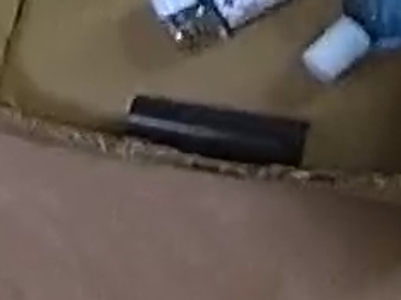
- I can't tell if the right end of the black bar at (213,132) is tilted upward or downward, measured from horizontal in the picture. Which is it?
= Down.
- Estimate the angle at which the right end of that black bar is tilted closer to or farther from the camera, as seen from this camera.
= 5° closer.
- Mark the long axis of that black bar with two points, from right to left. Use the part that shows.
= (305,147) and (122,113)
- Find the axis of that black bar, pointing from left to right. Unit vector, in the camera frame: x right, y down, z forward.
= x=0.97, y=0.22, z=-0.10
